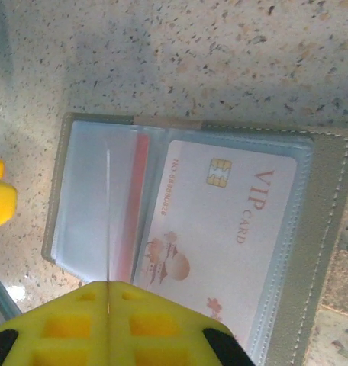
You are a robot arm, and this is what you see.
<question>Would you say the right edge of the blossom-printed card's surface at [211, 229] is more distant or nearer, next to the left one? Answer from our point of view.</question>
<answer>Nearer.</answer>
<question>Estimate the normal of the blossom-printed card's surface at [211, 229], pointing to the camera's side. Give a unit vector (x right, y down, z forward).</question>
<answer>(-0.49, -0.05, -0.87)</answer>
